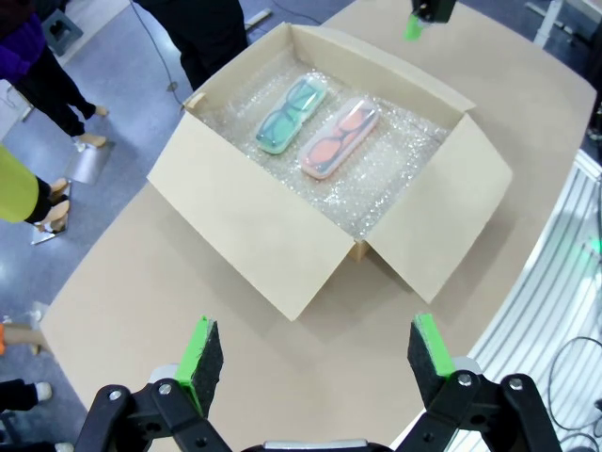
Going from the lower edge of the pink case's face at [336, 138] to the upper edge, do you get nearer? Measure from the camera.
no
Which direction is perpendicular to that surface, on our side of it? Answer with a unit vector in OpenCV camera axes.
x=-0.10, y=-0.27, z=-0.96
